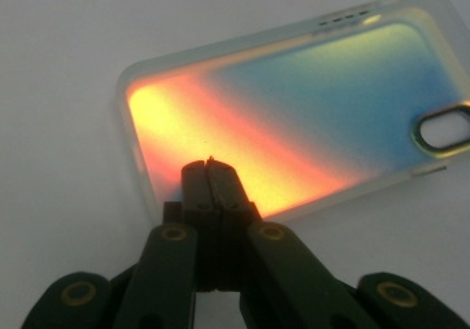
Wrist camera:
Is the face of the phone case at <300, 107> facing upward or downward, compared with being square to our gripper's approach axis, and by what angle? Up by 27°
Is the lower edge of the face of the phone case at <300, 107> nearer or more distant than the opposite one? Nearer
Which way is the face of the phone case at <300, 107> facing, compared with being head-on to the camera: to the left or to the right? Right
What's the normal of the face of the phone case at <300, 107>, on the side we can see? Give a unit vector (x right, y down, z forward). (0.23, -0.16, -0.96)
